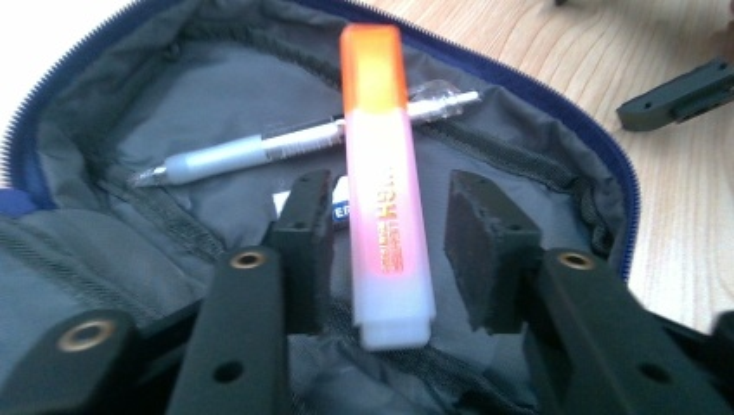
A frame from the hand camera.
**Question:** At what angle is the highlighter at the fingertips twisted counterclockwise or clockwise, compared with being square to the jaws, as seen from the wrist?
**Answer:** 4 deg counterclockwise

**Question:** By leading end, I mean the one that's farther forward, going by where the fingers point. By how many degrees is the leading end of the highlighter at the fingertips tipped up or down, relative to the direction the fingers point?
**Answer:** 50 deg up

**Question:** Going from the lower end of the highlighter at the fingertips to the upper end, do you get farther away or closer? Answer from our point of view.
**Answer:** Farther away

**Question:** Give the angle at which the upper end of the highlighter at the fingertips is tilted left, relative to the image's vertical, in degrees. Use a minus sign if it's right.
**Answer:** 4

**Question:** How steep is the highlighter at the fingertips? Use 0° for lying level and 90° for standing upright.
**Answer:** 4 deg

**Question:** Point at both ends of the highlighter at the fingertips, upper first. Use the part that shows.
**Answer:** [370, 22] and [393, 348]

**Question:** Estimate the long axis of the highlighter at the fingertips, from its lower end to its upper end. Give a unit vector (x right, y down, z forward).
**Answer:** x=-0.05, y=-0.93, z=0.36

